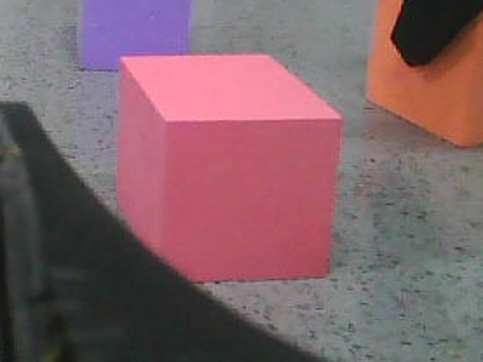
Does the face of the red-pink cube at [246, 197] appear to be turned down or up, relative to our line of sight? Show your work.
Normal (right, down, forward): [0.32, 0.47, -0.82]
Result: Down
